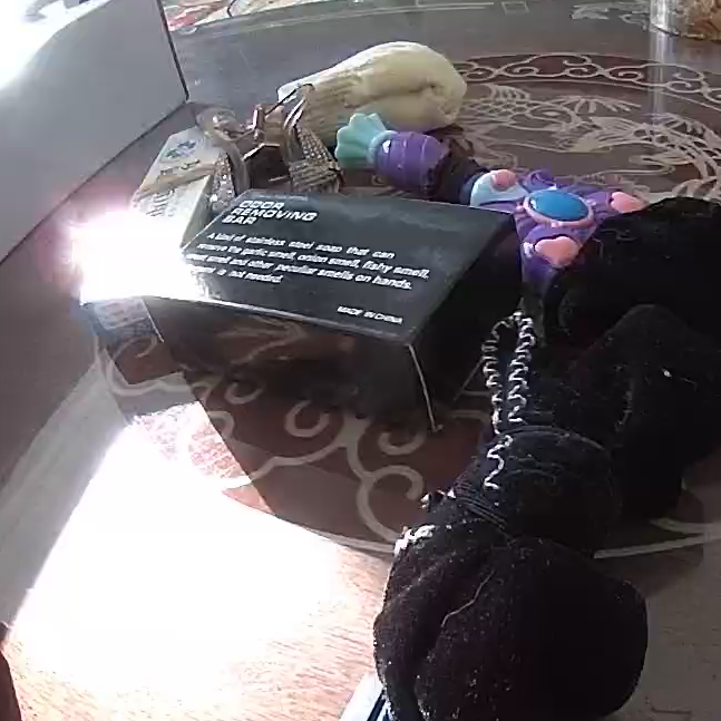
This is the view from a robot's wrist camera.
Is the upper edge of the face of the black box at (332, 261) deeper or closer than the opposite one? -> Deeper
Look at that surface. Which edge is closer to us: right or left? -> The right edge
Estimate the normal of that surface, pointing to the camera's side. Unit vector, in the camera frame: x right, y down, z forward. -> [-0.27, -0.71, -0.65]
